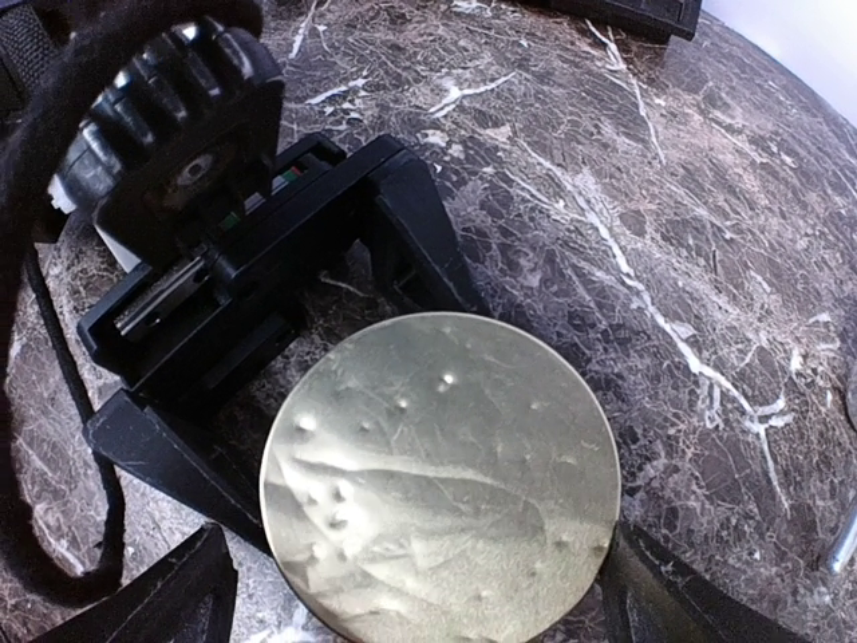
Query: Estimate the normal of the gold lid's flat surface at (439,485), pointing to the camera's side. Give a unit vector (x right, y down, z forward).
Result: (-0.01, -0.42, -0.91)
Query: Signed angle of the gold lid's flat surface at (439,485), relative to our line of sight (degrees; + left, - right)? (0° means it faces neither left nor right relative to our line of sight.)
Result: -1
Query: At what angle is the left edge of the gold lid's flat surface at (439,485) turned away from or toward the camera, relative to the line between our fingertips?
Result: 1° away
